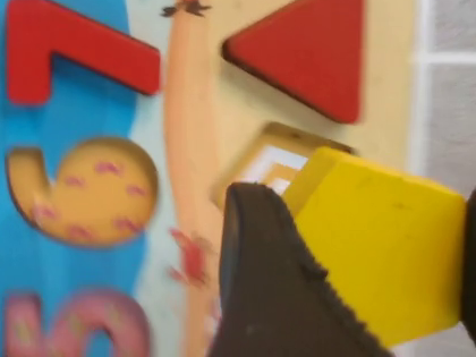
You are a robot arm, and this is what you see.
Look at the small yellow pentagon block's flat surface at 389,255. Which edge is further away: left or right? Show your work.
Normal (right, down, forward): (0.12, 0.23, -0.97)
Result: the right edge
